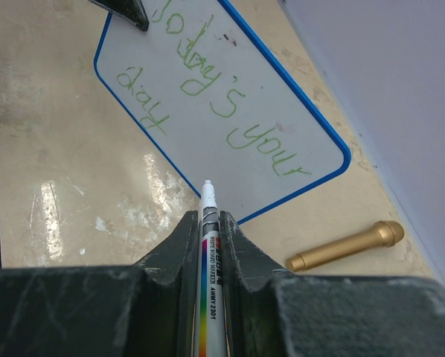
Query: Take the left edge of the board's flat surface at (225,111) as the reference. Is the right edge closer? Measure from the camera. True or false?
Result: true
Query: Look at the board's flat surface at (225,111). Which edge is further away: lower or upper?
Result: the lower edge
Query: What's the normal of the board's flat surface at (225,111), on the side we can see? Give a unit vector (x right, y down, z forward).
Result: (-0.53, 0.49, -0.69)
